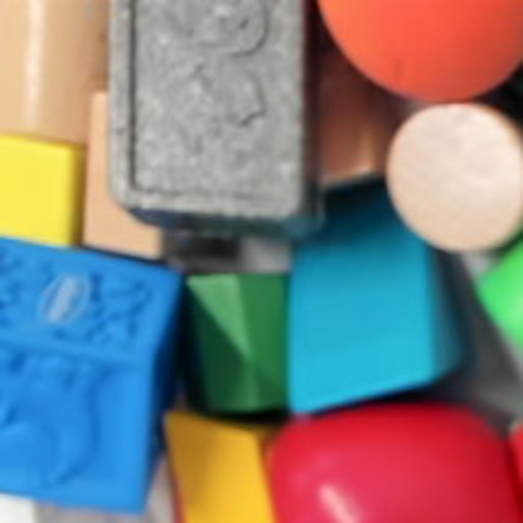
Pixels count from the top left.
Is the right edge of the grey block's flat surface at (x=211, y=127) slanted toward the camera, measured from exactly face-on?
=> Yep.
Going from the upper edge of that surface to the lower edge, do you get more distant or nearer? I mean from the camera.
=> Nearer.
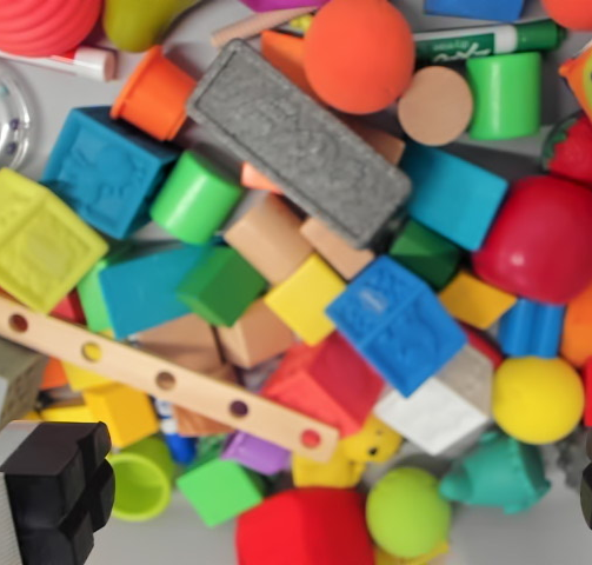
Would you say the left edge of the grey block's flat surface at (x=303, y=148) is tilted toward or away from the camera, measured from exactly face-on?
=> Away.
